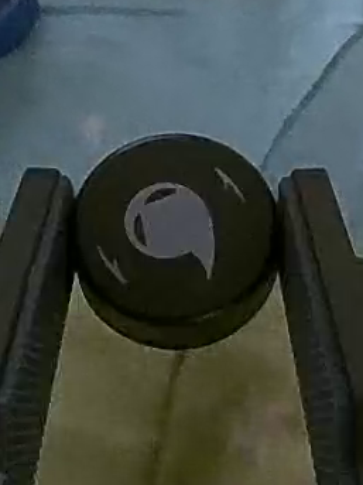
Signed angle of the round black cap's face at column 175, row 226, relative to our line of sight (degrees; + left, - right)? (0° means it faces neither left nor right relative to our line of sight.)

4

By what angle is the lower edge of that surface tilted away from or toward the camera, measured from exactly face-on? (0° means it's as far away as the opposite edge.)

toward the camera by 19 degrees

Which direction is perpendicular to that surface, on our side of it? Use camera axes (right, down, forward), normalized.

x=-0.05, y=-0.31, z=-0.95

